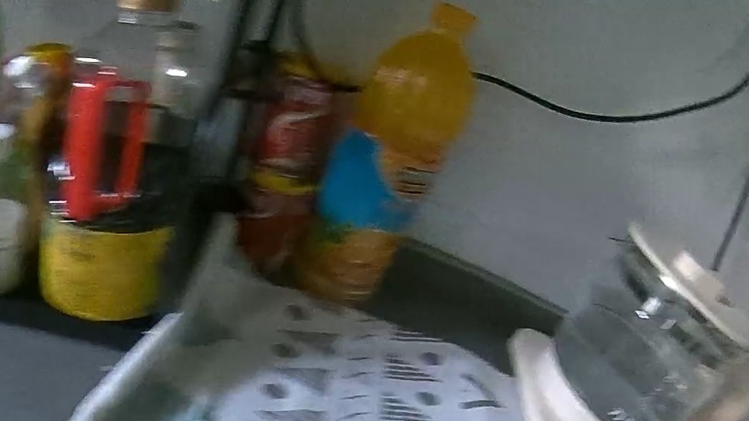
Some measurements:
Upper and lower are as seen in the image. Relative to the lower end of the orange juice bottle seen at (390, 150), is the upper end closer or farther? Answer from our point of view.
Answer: closer
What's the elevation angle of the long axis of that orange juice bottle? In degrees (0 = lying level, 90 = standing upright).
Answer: 83°
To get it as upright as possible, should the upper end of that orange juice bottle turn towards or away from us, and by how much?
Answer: turn it towards us by 7°
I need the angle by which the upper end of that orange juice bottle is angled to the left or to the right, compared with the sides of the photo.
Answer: right by 25°
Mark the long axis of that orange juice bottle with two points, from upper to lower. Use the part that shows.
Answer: (457, 7) and (324, 298)
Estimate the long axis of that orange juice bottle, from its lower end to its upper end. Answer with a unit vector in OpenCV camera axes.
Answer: [0.39, -0.86, -0.32]
